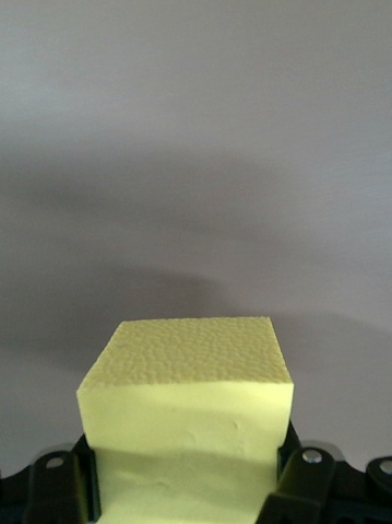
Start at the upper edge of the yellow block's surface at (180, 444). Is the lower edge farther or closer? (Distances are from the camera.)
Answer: Farther
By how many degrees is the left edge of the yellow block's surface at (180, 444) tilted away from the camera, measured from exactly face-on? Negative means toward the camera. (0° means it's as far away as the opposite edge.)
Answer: 3
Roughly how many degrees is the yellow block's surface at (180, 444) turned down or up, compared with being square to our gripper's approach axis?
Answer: 7 degrees down
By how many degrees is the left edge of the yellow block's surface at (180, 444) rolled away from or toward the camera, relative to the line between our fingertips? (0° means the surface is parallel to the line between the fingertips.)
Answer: 2 degrees toward the camera
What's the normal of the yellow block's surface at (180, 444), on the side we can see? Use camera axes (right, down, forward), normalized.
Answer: x=-0.01, y=0.22, z=-0.97
